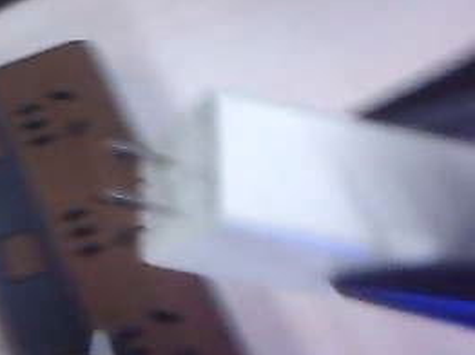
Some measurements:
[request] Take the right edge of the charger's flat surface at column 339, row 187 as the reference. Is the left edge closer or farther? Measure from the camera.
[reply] Closer.
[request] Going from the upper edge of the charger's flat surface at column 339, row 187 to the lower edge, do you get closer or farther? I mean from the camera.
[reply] Closer.
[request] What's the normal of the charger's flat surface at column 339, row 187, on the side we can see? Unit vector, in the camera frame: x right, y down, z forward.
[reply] (0.40, -0.30, -0.86)
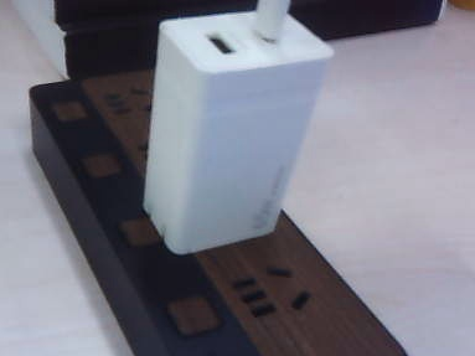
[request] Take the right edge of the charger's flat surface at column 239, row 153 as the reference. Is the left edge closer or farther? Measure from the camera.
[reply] Closer.
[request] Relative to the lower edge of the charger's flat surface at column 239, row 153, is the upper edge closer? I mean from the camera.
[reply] Yes.
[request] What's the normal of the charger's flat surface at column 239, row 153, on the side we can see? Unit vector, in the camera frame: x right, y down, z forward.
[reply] (0.41, 0.59, -0.69)
